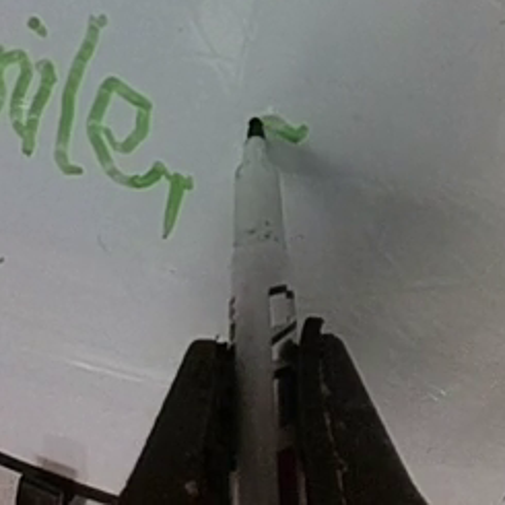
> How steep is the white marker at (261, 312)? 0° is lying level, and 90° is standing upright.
26 deg.
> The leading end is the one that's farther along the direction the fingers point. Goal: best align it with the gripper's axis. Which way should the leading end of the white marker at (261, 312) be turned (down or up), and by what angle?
Turn it 6 deg up.
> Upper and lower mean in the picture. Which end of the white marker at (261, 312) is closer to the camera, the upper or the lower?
The lower end.
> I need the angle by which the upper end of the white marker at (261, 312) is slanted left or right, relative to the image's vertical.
1 deg left.
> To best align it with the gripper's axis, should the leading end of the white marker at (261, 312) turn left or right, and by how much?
Turn it 1 deg right.
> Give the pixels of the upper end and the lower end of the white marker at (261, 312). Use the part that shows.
(256, 120) and (265, 504)
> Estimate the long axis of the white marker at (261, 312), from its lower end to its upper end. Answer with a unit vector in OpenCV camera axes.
(-0.01, -0.63, 0.78)
